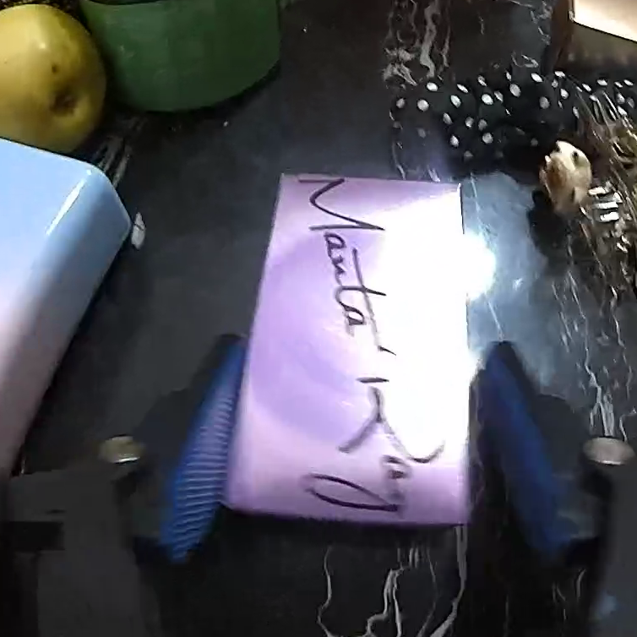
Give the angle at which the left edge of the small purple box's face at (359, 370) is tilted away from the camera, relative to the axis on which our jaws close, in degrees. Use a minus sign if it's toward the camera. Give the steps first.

Normal (right, down, forward): x=-0.07, y=-0.40, z=-0.91
Line between the fingertips: x=1.00, y=0.01, z=-0.07
Result: 1

